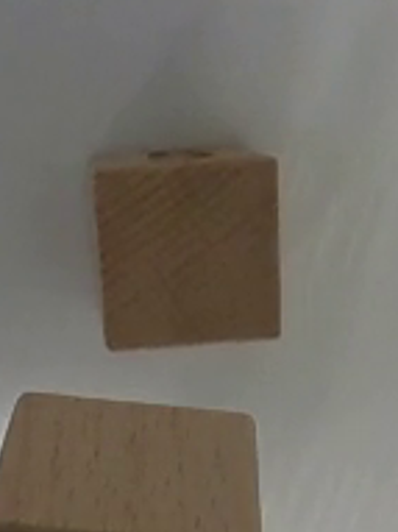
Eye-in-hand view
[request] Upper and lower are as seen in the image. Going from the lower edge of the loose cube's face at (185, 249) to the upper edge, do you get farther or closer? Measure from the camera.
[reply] closer
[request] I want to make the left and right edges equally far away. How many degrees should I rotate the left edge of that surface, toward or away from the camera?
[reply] turn it away from the camera by 7 degrees
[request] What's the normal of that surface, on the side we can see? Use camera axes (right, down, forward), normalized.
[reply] (0.13, 0.17, -0.98)
